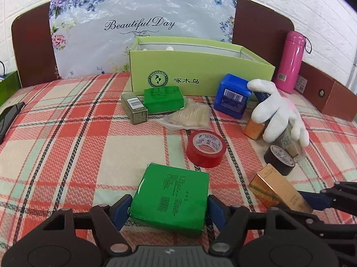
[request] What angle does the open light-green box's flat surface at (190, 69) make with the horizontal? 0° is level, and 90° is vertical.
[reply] 88°.
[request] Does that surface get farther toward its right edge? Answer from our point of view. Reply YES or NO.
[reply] YES
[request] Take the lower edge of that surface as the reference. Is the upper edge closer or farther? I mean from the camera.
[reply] Closer.
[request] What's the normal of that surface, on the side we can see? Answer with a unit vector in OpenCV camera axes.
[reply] x=0.12, y=0.68, z=-0.73
